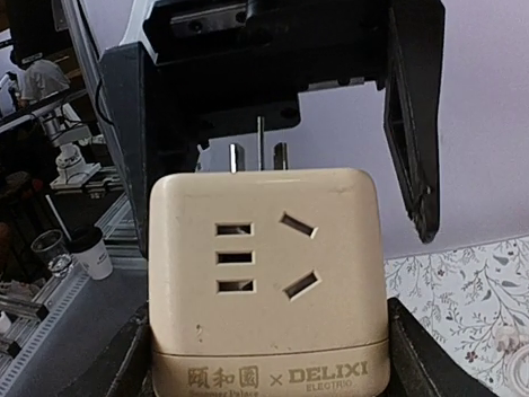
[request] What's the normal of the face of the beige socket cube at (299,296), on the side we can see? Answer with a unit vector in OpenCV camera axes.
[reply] [0.00, -0.22, -0.98]
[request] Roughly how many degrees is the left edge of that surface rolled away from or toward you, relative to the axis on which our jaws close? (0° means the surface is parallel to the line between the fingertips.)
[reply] Toward me by 1 degree.
